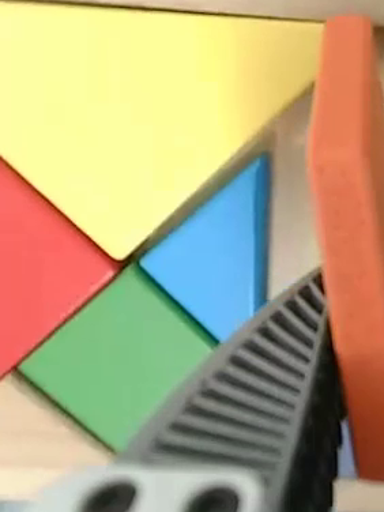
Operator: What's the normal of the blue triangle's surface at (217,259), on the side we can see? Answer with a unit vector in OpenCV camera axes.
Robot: [-0.28, 0.35, -0.89]
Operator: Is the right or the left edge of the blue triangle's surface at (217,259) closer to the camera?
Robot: right
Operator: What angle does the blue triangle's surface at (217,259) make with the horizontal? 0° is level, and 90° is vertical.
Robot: 2 degrees
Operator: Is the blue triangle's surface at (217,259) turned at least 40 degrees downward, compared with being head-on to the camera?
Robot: no
